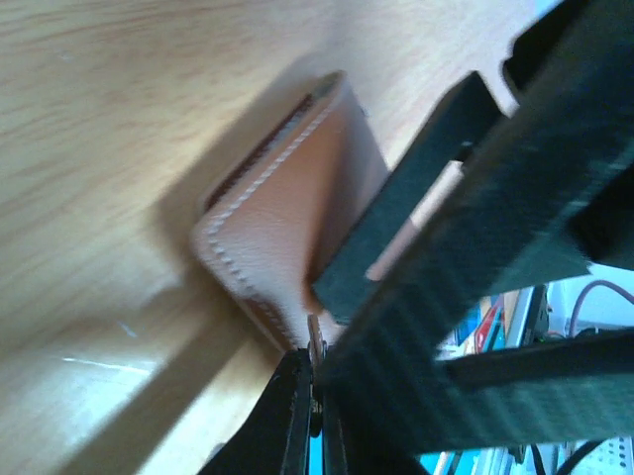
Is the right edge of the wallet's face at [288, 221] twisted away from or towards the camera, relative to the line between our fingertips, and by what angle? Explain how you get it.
Normal (right, down, forward): [0.75, -0.04, -0.65]
Line between the fingertips: [1.00, 0.01, -0.01]
Result: 49° away from the camera.
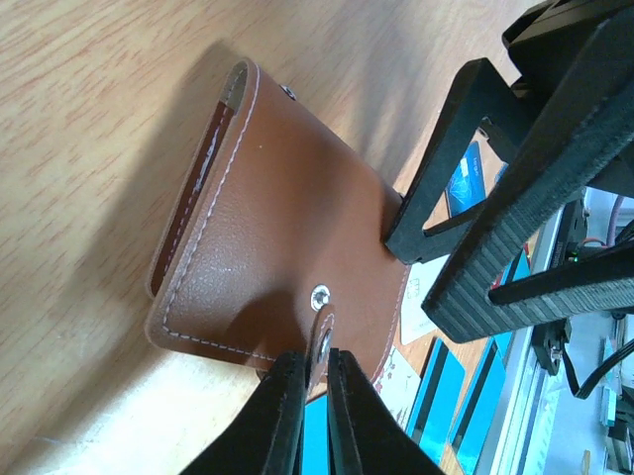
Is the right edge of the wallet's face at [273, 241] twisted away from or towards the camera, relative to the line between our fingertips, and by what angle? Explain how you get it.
Normal (right, down, forward): [0.76, 0.08, -0.64]
Line between the fingertips: [1.00, 0.01, -0.01]
Result: 50° away from the camera.
